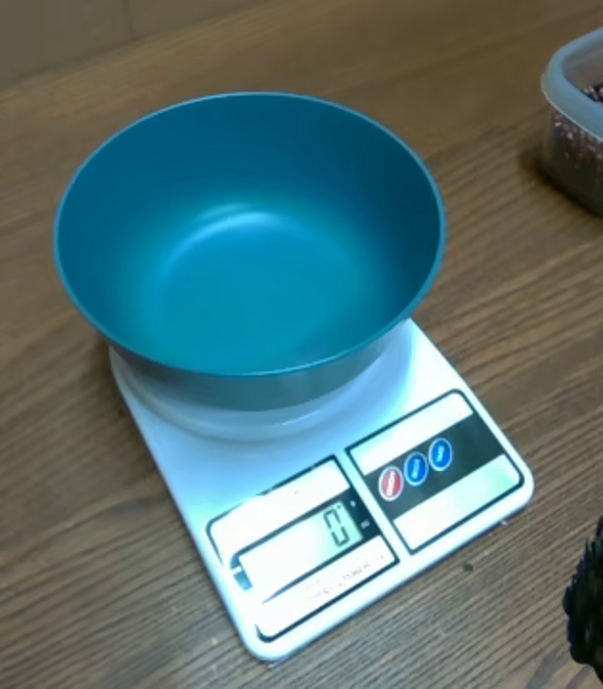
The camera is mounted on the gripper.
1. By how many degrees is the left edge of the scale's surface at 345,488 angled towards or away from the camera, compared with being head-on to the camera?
8 deg towards
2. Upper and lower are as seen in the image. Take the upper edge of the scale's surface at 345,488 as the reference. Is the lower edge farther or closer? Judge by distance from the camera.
closer
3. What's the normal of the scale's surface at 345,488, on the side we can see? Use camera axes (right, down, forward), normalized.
x=0.07, y=-0.48, z=-0.88
